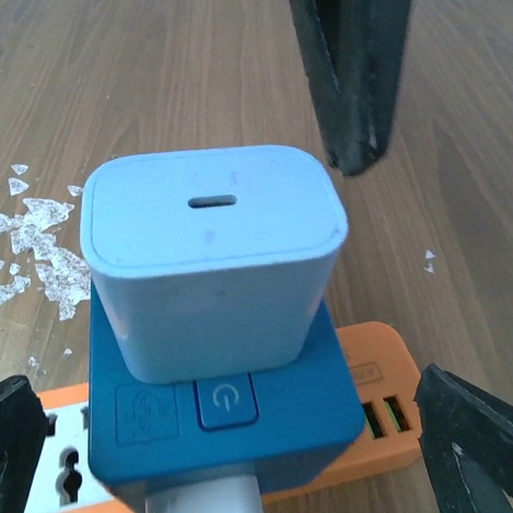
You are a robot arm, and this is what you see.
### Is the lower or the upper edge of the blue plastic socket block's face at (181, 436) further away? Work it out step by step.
Normal (right, down, forward): x=0.10, y=-0.56, z=-0.82
Result: upper

